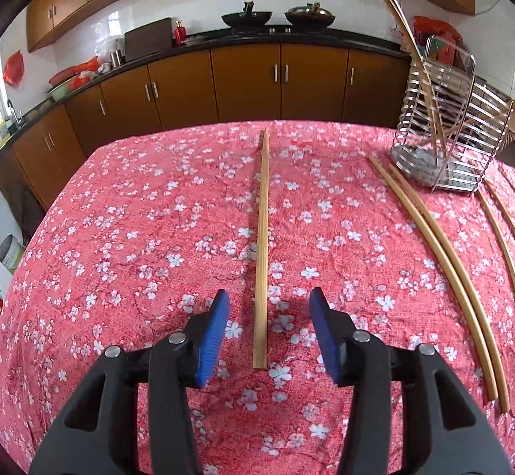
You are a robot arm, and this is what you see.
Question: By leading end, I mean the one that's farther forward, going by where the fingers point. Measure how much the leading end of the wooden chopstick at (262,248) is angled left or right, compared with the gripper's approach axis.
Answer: 0 degrees.

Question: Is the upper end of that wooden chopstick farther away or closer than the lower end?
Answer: Farther away.

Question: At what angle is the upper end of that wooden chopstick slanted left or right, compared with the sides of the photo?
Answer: Right by 2 degrees.

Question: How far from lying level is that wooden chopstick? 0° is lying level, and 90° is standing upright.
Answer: 0 degrees.

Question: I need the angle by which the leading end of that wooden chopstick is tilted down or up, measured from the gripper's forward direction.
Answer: Up by 36 degrees.

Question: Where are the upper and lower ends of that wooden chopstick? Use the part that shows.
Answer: (266,128) and (259,368)

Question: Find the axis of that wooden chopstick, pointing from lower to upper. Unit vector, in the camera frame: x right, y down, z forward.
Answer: x=0.04, y=-0.78, z=0.63

